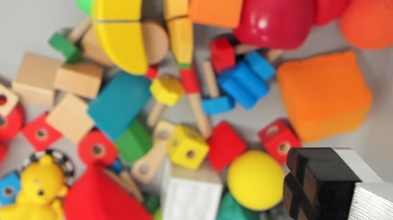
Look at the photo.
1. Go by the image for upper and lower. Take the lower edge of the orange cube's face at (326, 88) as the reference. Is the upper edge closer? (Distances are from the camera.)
nope
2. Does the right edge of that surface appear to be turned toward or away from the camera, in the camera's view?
away
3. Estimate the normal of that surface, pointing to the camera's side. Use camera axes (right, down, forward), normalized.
x=0.19, y=-0.25, z=-0.95
